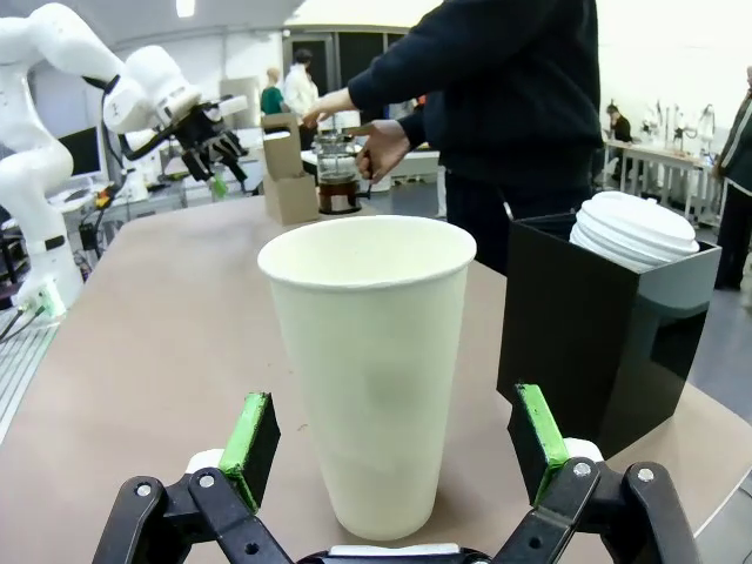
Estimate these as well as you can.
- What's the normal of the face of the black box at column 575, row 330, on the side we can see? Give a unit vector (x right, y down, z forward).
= [-0.93, 0.18, -0.32]
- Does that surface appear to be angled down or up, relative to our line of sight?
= Down
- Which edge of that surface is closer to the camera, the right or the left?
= Right
